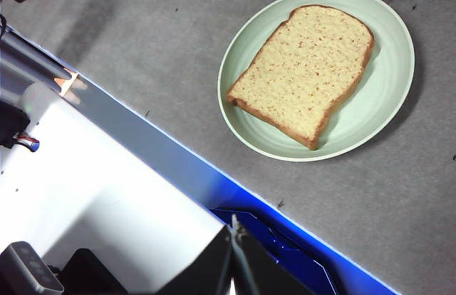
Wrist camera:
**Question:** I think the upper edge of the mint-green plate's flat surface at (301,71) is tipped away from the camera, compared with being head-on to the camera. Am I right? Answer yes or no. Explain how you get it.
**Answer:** Normal (right, down, forward): [-0.33, -0.32, -0.89]
Result: Yes.

